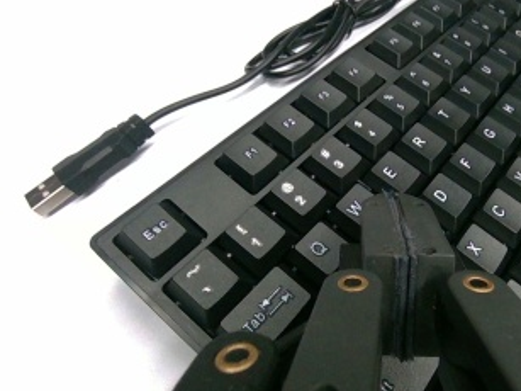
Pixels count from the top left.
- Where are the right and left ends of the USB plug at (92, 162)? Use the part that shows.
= (144, 122) and (32, 208)
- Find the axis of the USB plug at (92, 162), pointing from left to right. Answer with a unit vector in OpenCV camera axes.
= [0.68, -0.70, 0.22]
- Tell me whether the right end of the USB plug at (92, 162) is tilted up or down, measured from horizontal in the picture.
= Up.
